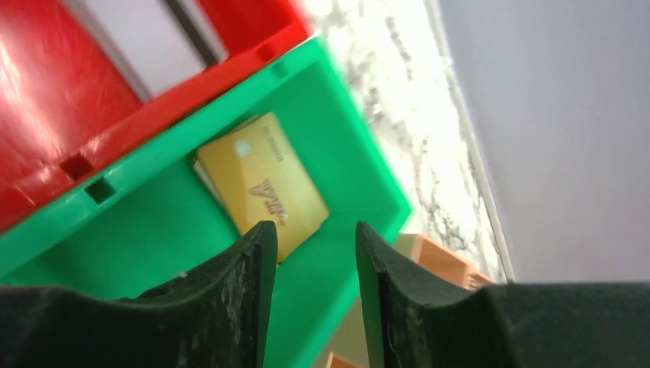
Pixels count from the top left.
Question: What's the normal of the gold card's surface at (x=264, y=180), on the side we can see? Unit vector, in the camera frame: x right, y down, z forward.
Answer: (0.60, -0.04, -0.80)

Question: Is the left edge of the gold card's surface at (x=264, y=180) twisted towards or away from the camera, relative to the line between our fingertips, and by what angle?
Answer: towards by 37 degrees

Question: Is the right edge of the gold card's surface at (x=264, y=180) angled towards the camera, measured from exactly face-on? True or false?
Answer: false

